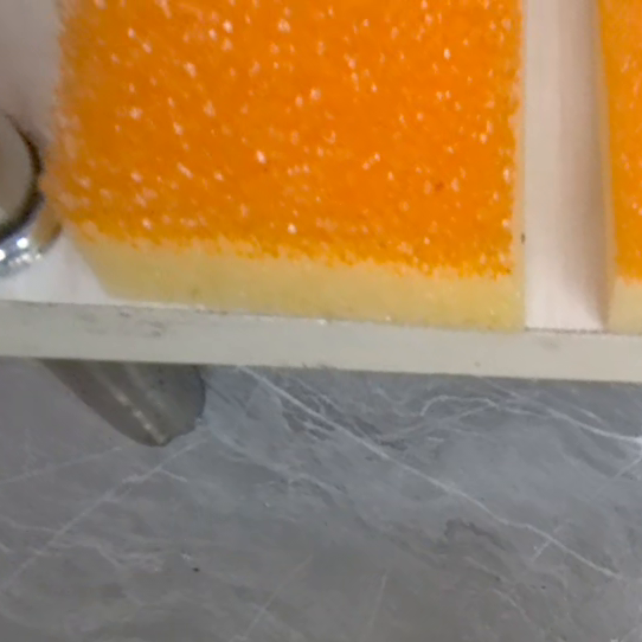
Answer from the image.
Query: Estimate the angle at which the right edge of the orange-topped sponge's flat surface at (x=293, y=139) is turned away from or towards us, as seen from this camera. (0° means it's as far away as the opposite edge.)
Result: 14 degrees towards
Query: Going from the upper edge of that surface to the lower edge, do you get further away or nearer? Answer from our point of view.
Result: Nearer
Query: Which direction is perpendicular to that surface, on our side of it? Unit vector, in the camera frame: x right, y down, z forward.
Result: x=-0.20, y=-0.46, z=-0.86
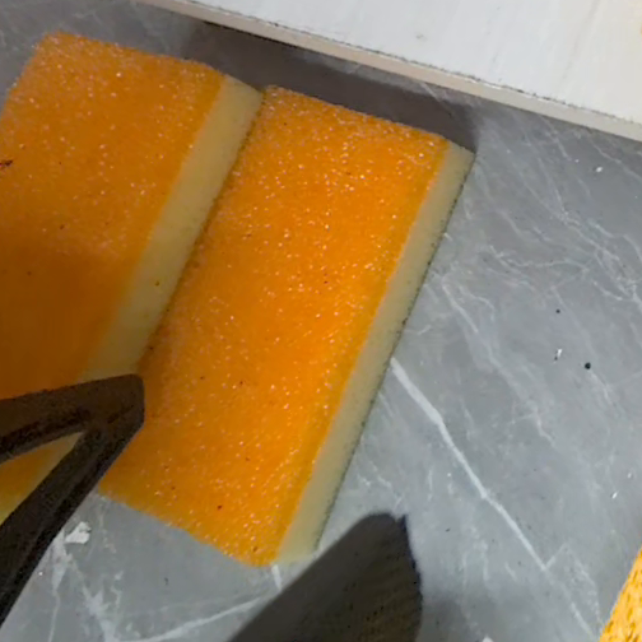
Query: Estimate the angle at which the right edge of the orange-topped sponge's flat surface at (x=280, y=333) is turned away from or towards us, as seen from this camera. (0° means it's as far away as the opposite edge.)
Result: 39 degrees towards
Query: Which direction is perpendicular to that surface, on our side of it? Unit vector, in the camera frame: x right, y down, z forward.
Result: x=-0.59, y=-0.13, z=-0.79
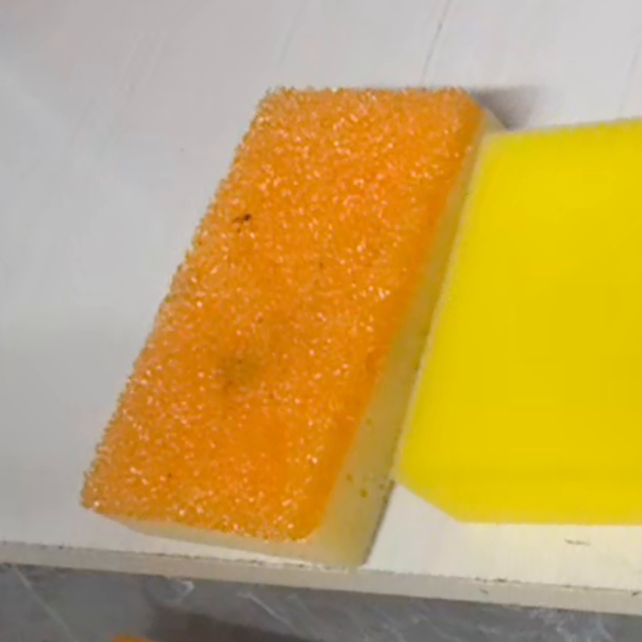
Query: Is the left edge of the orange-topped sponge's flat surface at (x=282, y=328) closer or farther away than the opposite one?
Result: Farther away
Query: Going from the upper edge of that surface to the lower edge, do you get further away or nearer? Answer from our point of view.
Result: Nearer
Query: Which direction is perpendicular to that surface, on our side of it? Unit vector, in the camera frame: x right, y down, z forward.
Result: x=-0.61, y=-0.49, z=-0.62
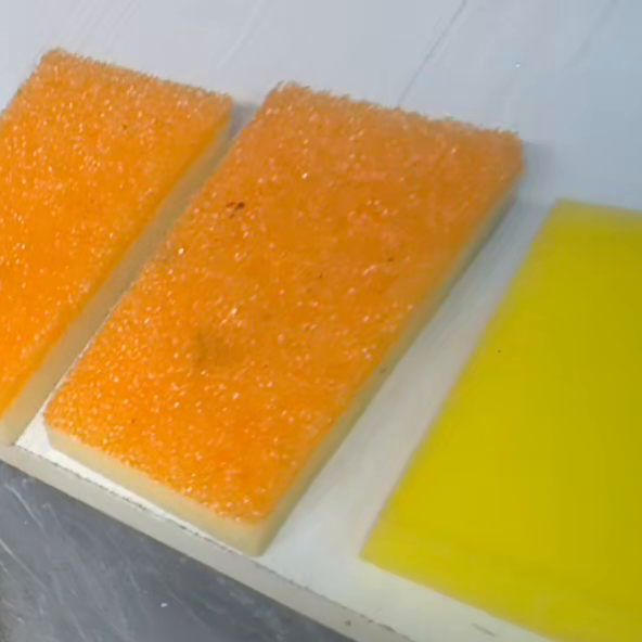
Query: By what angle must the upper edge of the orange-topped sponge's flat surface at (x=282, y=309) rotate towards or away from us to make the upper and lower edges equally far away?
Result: Turn it 37 degrees towards us
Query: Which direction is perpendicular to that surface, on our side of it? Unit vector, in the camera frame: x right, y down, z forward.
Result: x=0.08, y=-0.59, z=-0.80
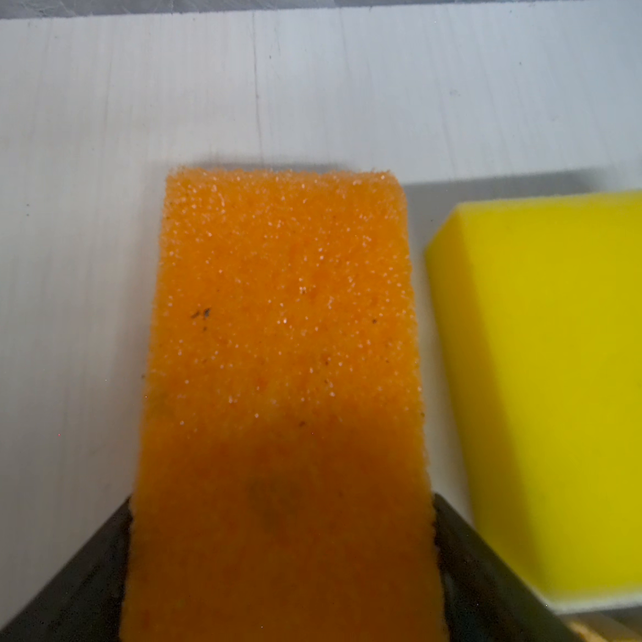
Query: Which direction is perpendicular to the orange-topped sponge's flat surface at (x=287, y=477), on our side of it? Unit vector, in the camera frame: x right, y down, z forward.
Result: x=0.12, y=-0.25, z=-0.96
